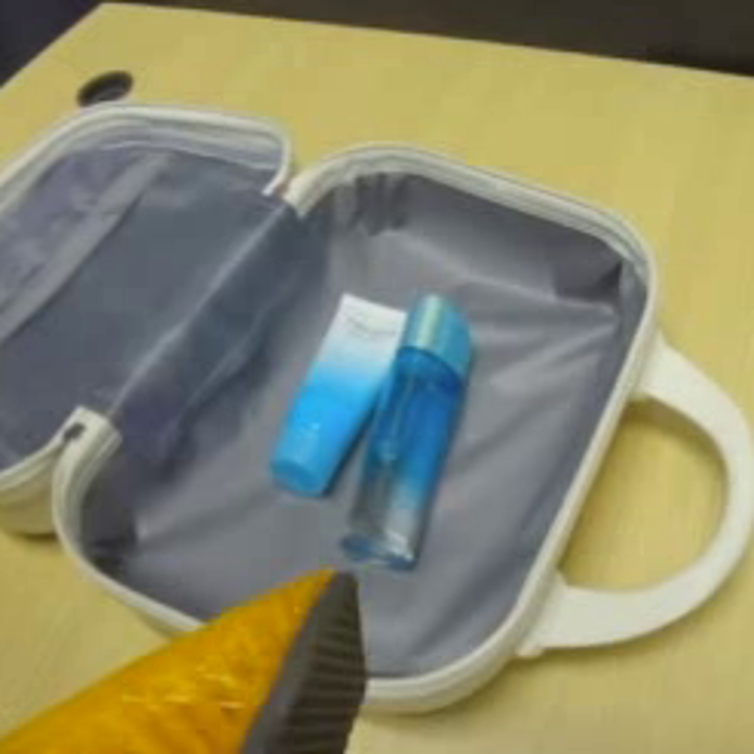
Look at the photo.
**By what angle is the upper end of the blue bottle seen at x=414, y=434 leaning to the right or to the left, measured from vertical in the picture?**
Right by 14°.

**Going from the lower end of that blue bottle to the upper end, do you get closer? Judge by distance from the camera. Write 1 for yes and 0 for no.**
0

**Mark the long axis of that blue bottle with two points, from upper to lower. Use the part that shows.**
x=449, y=299 and x=381, y=569

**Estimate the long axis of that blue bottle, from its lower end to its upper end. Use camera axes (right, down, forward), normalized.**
[0.23, -0.83, 0.51]

